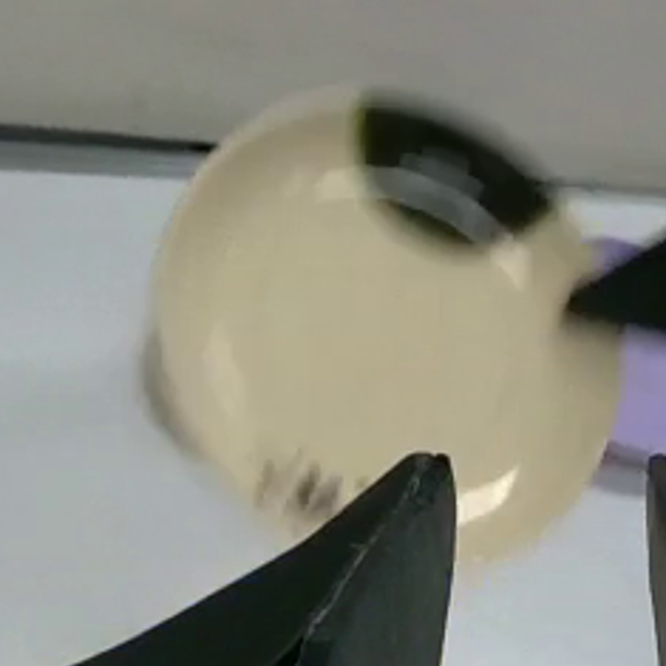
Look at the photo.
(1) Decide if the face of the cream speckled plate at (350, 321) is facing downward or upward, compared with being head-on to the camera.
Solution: up
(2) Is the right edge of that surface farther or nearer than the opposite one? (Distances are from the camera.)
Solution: farther
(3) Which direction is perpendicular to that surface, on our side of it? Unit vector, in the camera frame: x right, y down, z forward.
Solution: (0.37, -0.30, -0.88)
